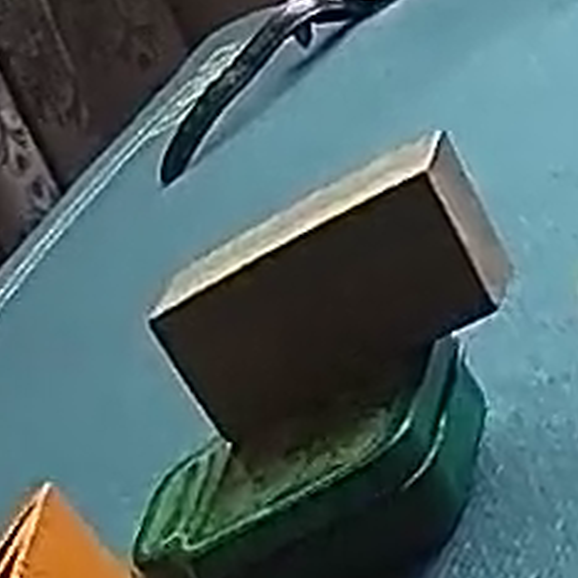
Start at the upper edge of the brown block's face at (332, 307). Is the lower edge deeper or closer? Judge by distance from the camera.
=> Deeper
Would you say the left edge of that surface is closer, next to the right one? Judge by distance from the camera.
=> Nope
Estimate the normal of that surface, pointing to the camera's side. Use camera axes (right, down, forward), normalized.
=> [-0.31, 0.47, -0.82]
